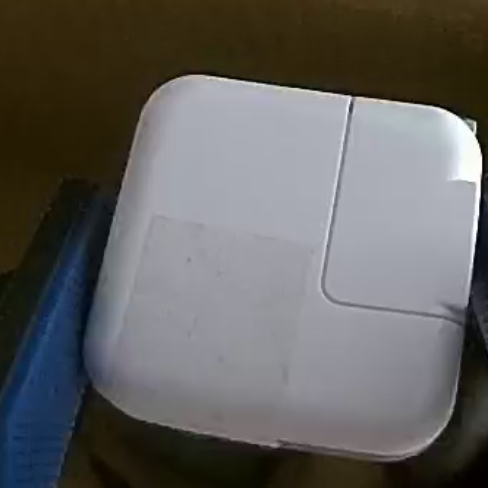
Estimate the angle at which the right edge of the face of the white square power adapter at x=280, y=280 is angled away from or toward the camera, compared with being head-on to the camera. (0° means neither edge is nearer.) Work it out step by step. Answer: Normal (right, down, forward): [-0.05, -0.25, -0.97]
Result: Toward the camera by 1°.
